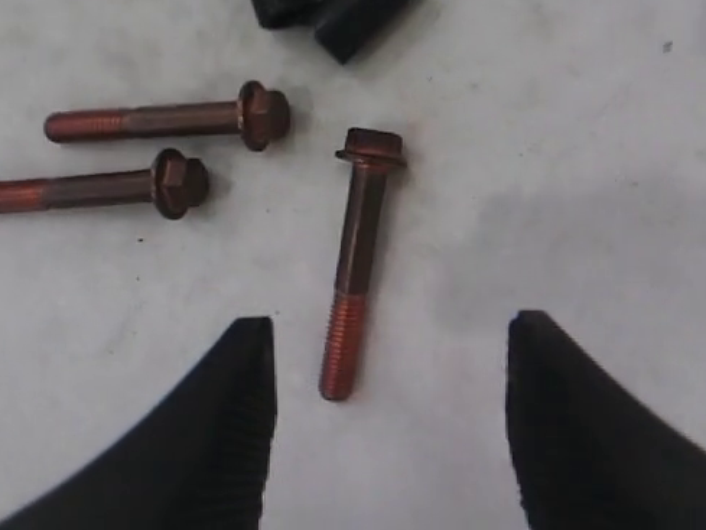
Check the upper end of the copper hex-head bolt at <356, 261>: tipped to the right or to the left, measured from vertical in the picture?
Right
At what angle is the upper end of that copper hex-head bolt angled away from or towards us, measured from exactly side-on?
Towards by 10°
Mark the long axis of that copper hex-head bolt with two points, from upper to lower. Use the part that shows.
<374, 130> and <336, 401>
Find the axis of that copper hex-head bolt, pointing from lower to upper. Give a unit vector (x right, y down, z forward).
x=0.13, y=-0.97, z=-0.18
